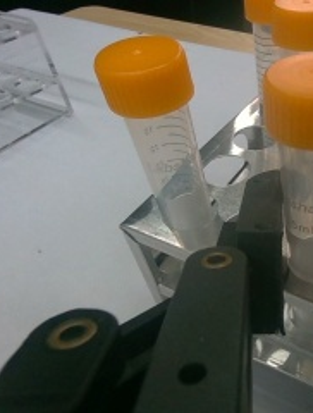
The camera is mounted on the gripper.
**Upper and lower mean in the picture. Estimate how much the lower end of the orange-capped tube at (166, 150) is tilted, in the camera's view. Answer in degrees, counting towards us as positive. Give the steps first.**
Ends: lower (195, 250); upper (134, 37)
Axis, upper to lower (right, down, forward): [0.23, 0.66, 0.72]
Result: -42

